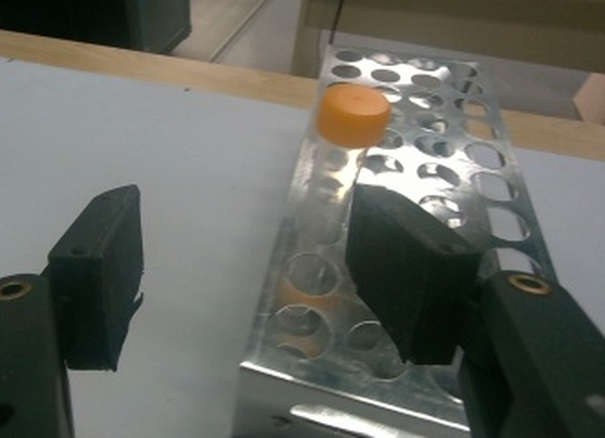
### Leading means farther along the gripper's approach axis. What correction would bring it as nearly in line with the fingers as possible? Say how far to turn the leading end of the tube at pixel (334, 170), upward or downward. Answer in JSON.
{"turn": "up", "degrees": 62}

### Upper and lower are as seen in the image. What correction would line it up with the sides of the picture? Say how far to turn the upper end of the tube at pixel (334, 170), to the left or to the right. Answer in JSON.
{"turn": "left", "degrees": 15}

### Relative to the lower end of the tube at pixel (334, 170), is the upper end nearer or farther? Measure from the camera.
Nearer

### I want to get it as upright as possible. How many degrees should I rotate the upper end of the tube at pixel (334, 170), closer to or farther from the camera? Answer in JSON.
{"turn": "none", "degrees": 0}

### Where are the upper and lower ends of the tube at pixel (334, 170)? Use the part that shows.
(357, 85) and (313, 250)

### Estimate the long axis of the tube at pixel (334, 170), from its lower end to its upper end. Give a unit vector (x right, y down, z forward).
(0.15, -0.70, -0.70)

